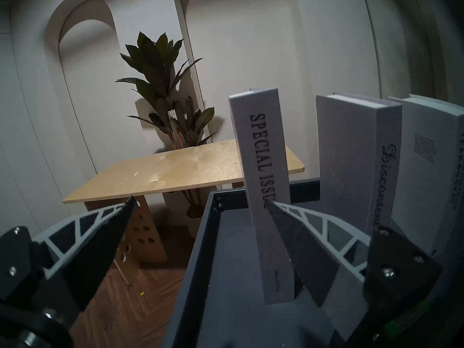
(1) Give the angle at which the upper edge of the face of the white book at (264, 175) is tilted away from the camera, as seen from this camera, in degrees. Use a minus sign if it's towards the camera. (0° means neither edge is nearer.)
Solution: -25
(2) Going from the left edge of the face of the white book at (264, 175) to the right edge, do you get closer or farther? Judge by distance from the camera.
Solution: farther
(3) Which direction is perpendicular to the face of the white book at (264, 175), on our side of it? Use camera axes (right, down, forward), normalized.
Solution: (0.10, 0.41, -0.91)
